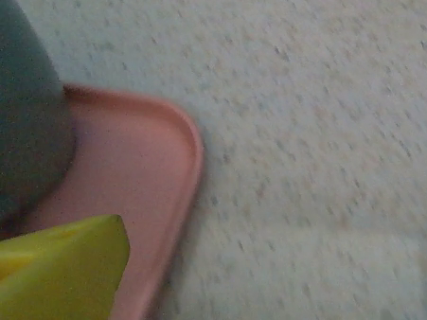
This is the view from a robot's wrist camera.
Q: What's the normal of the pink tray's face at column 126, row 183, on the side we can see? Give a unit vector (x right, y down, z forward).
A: [-0.16, -0.46, -0.88]
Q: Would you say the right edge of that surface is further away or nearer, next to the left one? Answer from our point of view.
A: Nearer.
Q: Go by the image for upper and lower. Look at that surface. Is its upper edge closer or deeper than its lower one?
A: Deeper.
